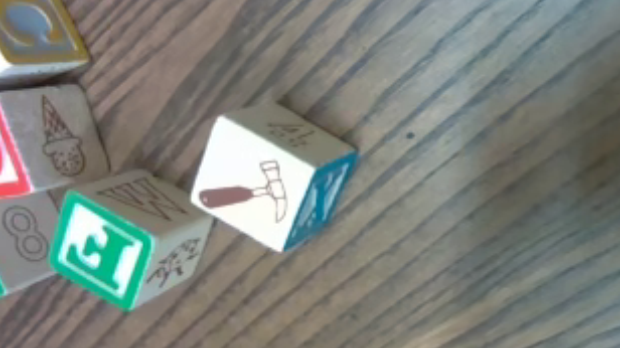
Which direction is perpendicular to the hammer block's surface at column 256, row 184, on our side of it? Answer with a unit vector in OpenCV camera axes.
x=-0.43, y=0.22, z=-0.87

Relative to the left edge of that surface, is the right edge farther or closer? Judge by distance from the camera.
Closer.

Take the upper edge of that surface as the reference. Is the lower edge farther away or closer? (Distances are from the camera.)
Farther away.

